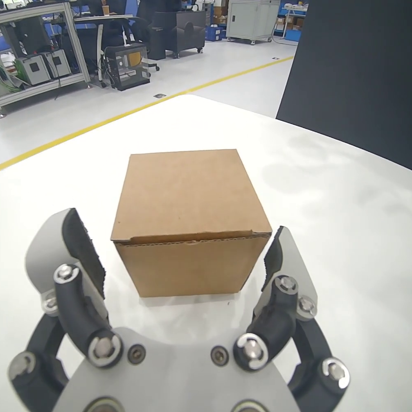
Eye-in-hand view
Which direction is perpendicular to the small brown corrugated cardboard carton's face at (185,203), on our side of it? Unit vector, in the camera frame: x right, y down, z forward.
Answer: [0.06, -0.69, -0.72]
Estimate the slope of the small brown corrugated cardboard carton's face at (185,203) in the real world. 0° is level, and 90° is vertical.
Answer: 0 degrees.
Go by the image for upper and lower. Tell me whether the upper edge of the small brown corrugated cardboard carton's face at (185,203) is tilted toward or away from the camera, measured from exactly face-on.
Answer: Away.
